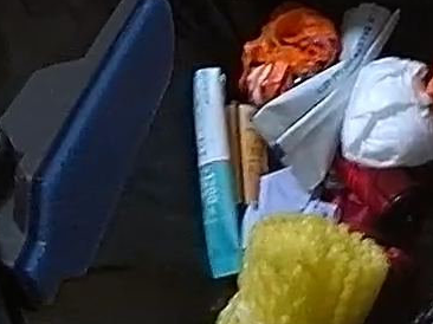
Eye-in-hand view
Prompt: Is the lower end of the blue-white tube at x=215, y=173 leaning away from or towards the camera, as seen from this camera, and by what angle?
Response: 9 degrees towards

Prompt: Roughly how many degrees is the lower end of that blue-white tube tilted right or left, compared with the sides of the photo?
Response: 5 degrees right

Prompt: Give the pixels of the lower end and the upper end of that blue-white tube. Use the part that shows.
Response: x=226, y=278 and x=206, y=68

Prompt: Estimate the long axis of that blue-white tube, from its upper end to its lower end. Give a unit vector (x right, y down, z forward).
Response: x=0.07, y=0.98, z=-0.17

